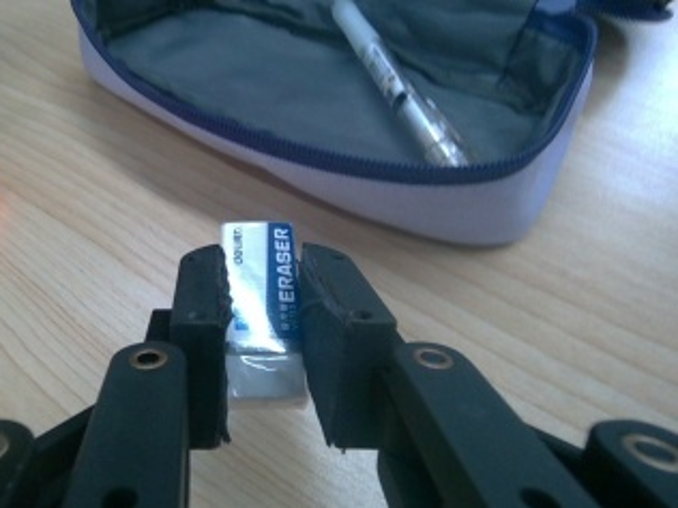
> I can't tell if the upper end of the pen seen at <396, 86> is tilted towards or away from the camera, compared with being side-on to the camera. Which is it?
Away from the camera.
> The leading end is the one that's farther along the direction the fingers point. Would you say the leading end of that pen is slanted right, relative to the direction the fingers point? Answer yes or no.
No.
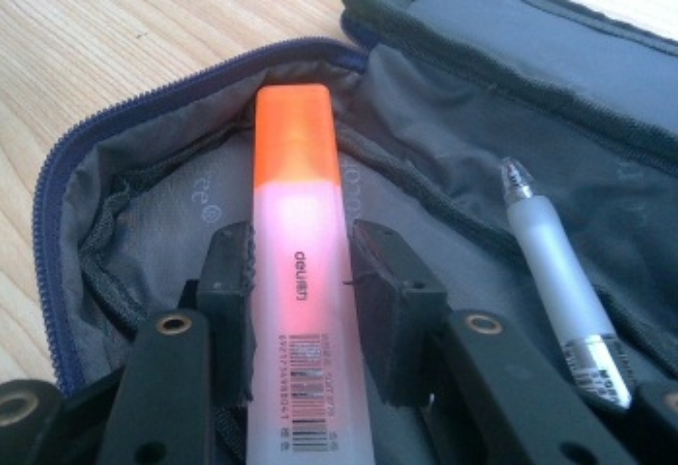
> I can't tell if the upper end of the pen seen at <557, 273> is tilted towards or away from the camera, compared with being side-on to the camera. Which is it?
Away from the camera.
